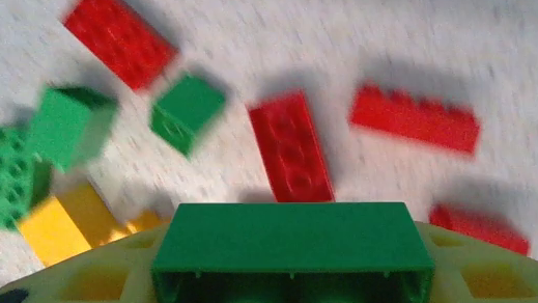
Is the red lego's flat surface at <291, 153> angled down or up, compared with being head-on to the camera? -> down
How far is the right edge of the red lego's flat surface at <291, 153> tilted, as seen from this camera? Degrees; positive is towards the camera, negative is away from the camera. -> 9
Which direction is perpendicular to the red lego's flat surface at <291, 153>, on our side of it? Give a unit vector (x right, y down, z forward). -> [-0.20, 0.19, -0.96]
